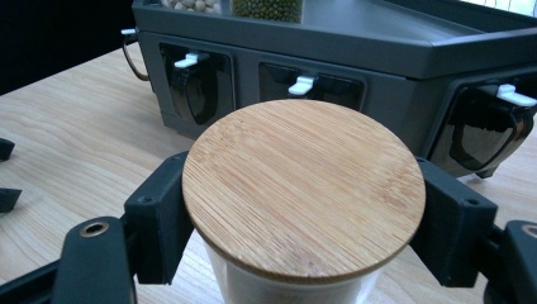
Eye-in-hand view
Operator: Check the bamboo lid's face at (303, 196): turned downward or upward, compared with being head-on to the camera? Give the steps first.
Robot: Normal (right, down, forward): [-0.02, -0.72, -0.69]
Result: up
